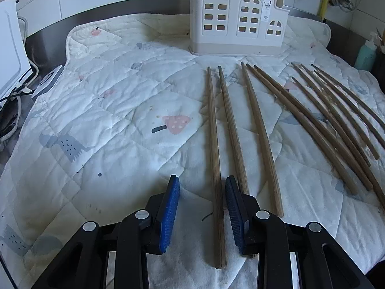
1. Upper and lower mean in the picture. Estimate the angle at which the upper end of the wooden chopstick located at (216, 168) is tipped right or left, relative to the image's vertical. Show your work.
Ends: upper (208, 67); lower (220, 268)
Result: Left by 3°
